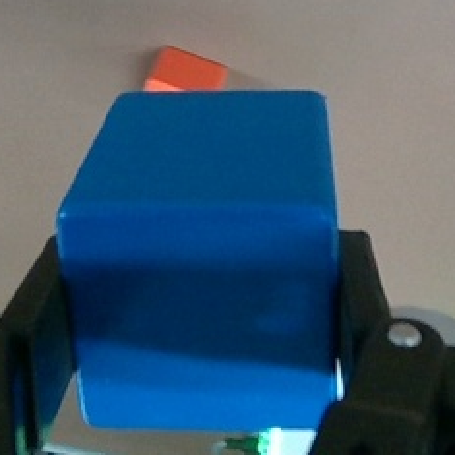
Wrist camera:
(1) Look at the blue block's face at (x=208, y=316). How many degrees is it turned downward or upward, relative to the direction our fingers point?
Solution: 7 deg down
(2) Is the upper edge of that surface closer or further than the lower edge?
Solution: closer
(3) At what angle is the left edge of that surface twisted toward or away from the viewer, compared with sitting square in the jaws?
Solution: 3 deg away
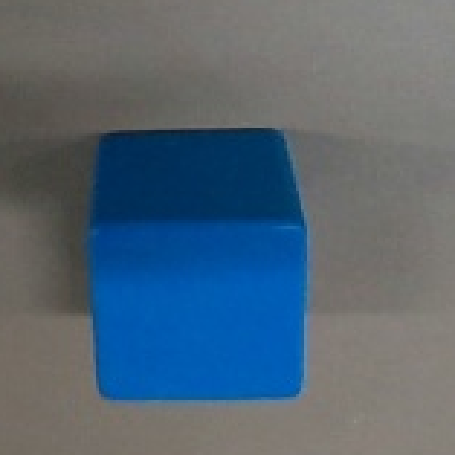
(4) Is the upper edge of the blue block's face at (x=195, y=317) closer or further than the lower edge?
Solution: closer
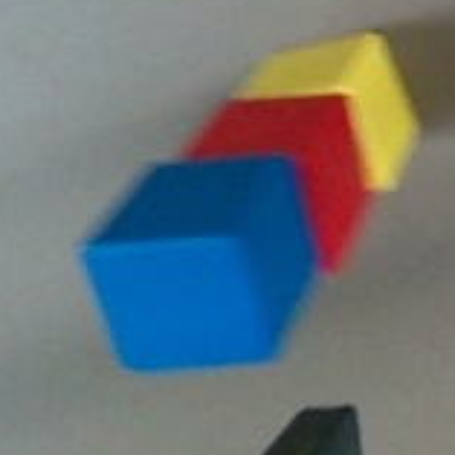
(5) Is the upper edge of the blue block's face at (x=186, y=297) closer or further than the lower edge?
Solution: closer
